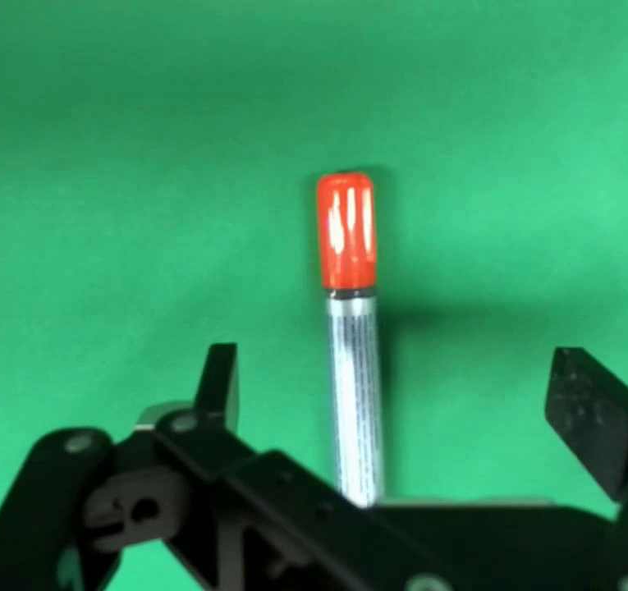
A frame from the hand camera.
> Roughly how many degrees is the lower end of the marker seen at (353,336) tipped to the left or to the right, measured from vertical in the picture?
Right by 3°.
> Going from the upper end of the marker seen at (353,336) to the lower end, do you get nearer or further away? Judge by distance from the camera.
Further away.
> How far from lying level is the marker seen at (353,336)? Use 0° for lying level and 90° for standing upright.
1°.
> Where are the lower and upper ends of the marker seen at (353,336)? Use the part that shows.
(361,506) and (345,172)
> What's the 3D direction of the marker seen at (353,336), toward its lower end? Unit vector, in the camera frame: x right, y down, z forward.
(0.06, 0.97, 0.22)
